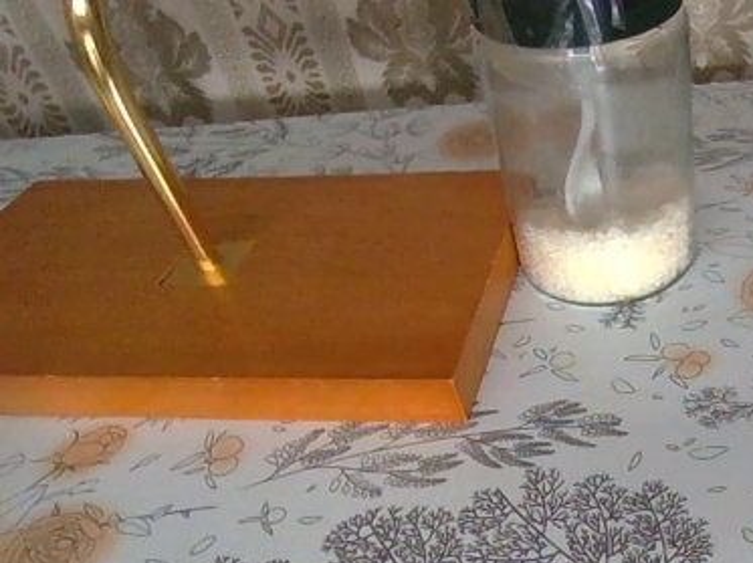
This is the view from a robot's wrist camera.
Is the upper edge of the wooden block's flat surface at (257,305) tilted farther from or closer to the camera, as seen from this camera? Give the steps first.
Normal (right, down, forward): [-0.29, -0.79, -0.54]
Result: farther from the camera
